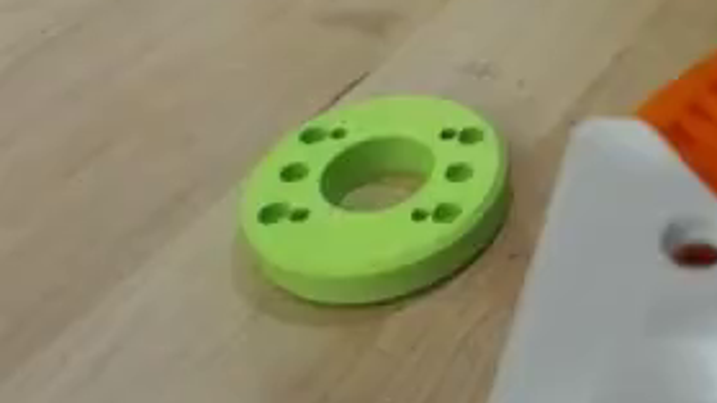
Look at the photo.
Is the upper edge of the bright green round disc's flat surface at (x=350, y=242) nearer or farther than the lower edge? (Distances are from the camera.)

farther

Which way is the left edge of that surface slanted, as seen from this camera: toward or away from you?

away from me

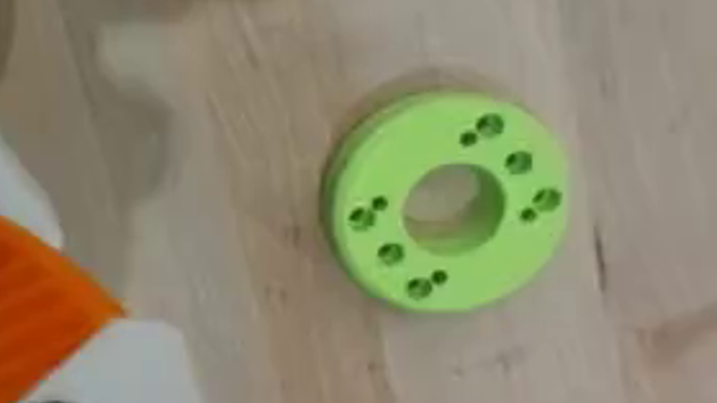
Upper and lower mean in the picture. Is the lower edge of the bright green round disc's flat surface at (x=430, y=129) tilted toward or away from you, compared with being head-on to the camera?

away from me

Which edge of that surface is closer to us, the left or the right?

the left edge

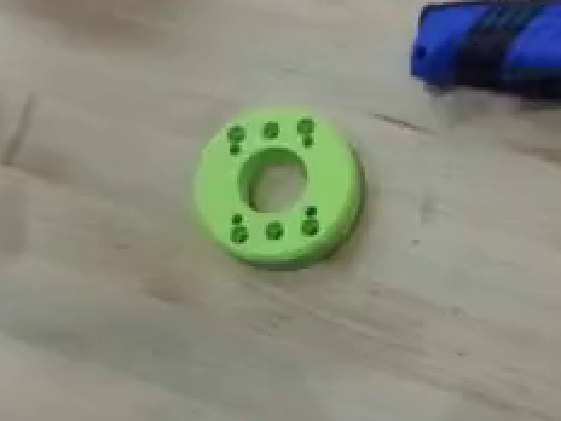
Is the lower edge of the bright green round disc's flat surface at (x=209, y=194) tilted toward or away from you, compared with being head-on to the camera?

toward me

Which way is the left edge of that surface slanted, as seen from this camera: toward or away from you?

away from me

